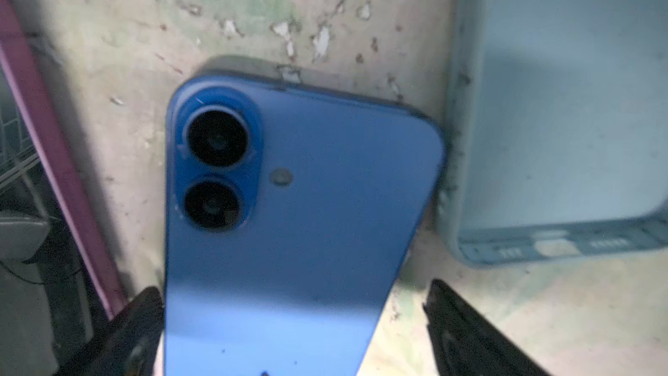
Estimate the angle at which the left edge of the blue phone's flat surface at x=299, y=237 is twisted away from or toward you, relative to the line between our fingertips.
1° toward.

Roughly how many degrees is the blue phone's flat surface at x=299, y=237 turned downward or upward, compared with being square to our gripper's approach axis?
4° up.

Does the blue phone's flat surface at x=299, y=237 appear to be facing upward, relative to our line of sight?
No.

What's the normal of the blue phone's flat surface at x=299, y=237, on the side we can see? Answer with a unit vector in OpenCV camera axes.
x=0.17, y=0.54, z=-0.82

